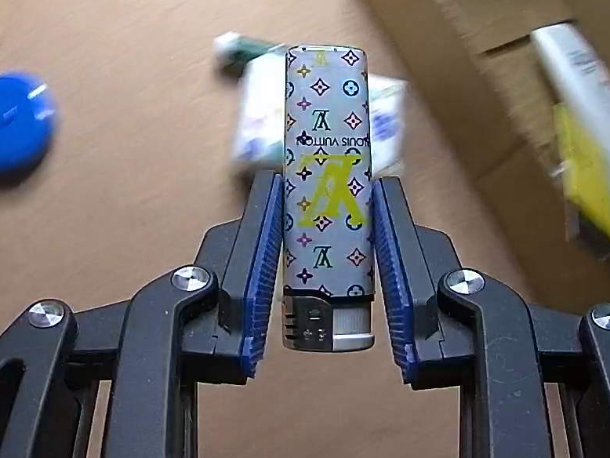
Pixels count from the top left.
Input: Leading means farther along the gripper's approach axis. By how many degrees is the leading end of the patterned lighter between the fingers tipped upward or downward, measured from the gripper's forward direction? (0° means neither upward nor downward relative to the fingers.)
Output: Up by 53°
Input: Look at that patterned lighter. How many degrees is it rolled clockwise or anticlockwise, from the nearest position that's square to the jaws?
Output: Anticlockwise by 2°
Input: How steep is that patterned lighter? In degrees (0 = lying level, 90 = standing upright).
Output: 10°
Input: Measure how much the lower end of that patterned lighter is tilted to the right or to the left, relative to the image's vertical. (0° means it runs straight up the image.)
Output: Right by 2°
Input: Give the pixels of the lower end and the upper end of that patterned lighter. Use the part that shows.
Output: 330,351 and 322,45
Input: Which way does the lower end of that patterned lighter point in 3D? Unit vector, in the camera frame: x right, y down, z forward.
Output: x=0.02, y=1.00, z=-0.03
